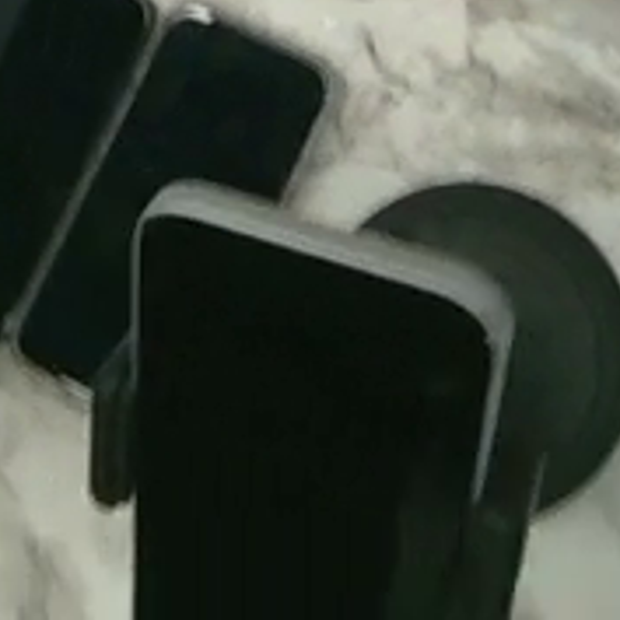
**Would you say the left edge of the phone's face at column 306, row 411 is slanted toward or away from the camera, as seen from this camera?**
away

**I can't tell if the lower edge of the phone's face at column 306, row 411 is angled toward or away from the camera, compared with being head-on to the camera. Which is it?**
away

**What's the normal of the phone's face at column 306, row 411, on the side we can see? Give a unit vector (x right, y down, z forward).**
(-0.33, 0.58, -0.75)

